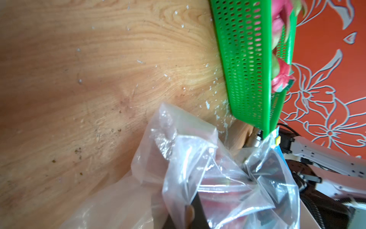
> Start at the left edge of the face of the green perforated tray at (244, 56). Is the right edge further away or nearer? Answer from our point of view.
nearer
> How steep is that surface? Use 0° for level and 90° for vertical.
79 degrees
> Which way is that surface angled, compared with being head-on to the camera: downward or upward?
downward
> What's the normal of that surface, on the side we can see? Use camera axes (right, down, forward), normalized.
(-0.73, 0.60, -0.33)
